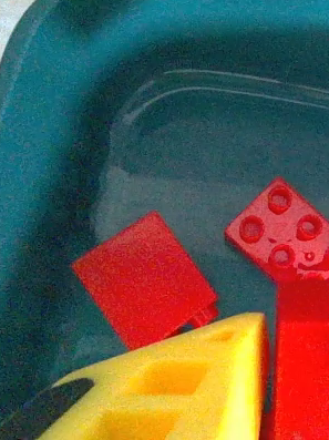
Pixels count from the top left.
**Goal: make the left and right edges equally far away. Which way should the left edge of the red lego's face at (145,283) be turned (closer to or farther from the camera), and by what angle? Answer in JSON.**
{"turn": "closer", "degrees": 9}

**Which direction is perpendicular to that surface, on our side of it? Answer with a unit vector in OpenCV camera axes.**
[-0.12, -0.17, -0.98]

